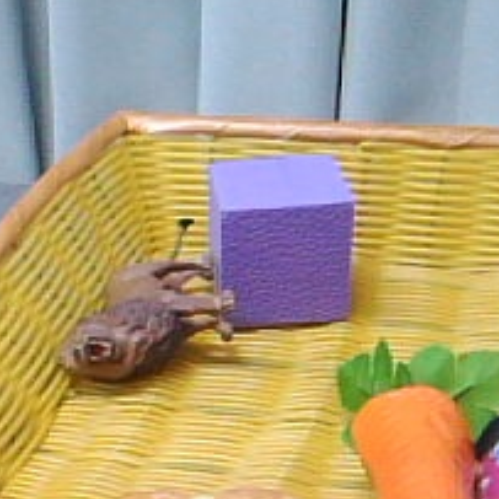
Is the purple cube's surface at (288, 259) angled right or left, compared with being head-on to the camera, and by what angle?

12° right

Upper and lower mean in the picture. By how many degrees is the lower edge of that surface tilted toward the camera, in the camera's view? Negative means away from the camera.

-28

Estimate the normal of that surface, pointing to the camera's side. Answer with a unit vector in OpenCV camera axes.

(0.16, 0.45, -0.88)

